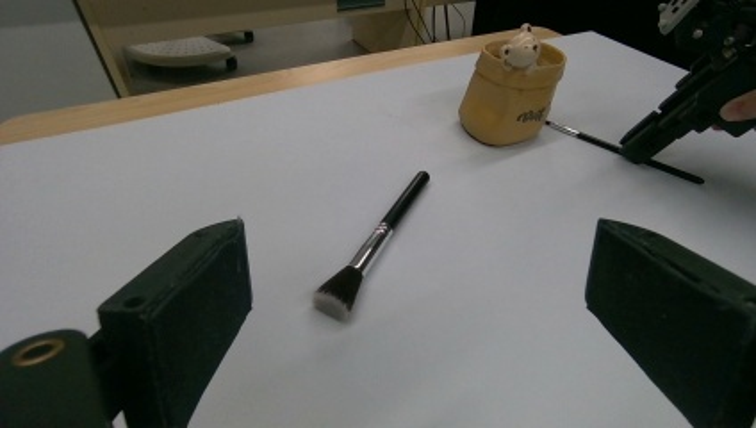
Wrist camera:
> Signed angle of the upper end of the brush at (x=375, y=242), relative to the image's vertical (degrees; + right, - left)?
36
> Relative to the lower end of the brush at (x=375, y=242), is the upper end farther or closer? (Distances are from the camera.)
Farther
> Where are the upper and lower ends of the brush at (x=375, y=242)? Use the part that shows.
(x=425, y=172) and (x=323, y=314)
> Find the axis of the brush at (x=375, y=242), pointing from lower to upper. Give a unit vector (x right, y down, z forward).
(0.44, -0.57, 0.69)
